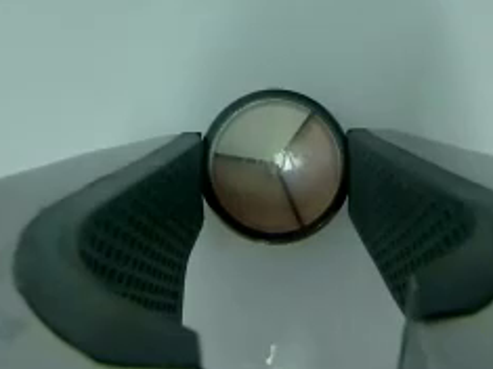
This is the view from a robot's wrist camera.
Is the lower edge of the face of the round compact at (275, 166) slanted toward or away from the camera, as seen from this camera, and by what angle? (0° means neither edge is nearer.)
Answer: 3 degrees toward.
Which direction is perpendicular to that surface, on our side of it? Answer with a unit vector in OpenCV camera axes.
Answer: [-0.10, 0.00, -0.99]
